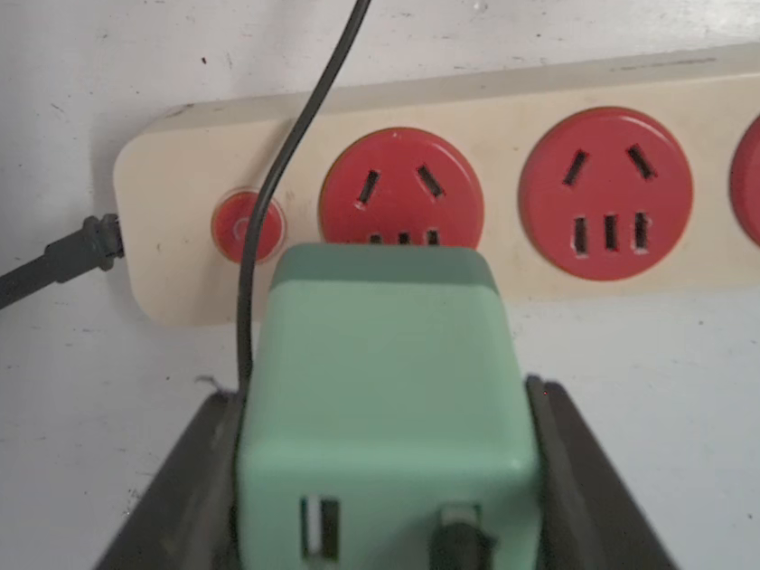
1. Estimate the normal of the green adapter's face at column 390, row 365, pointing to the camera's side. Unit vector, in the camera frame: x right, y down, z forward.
x=0.06, y=-0.76, z=-0.65
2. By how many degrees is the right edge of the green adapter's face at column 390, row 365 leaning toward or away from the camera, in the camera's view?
Away from the camera by 5°.
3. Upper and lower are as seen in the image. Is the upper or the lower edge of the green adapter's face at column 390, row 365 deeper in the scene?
The upper edge.
